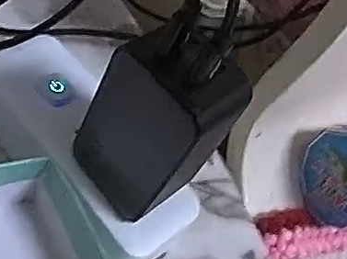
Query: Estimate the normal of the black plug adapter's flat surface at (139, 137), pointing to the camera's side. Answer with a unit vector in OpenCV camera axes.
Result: [-0.59, 0.42, -0.69]
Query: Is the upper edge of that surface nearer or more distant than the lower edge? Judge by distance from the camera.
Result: Nearer
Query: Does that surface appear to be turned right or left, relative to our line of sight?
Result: Left
